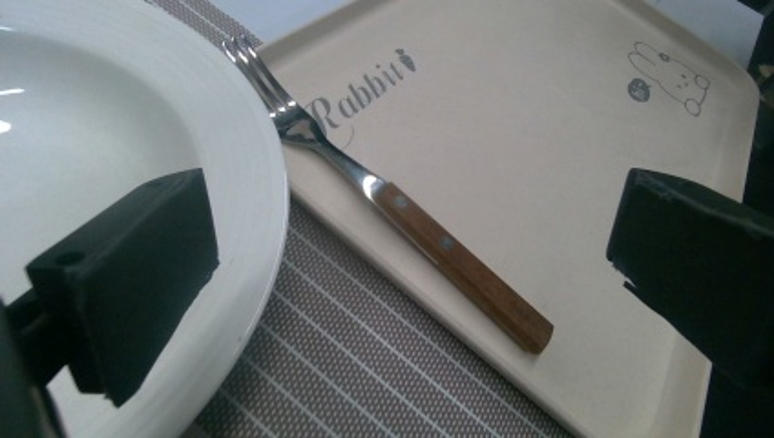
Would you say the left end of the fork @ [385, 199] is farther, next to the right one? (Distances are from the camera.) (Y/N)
Y

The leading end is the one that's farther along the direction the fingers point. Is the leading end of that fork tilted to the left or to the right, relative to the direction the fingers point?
Left

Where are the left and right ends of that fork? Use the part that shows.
[217, 49] and [547, 344]

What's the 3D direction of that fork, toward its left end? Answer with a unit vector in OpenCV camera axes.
(-0.72, -0.66, 0.23)

